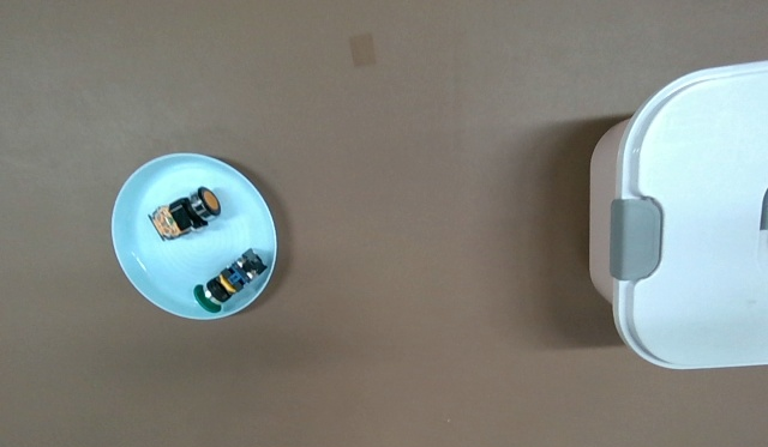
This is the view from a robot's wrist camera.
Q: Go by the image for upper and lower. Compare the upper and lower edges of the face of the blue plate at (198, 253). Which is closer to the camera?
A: The upper edge
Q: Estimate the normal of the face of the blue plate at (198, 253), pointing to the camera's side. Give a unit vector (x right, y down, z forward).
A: [-0.04, 0.10, -0.99]
